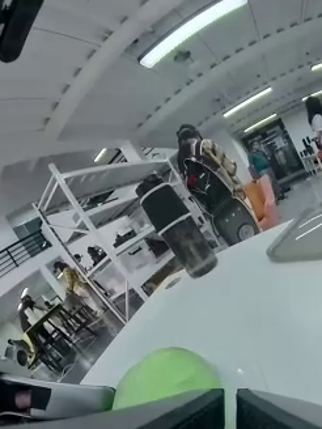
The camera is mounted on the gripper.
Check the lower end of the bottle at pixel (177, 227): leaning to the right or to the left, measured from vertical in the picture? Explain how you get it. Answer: Ends: lower (207, 272); upper (145, 178)
Result: To the right
